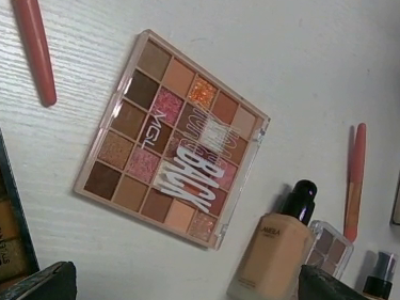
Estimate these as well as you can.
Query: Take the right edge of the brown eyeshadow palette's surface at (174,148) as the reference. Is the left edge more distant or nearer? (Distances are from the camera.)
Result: nearer
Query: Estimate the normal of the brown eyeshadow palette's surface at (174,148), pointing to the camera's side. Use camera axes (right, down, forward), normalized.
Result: x=0.55, y=0.00, z=-0.83
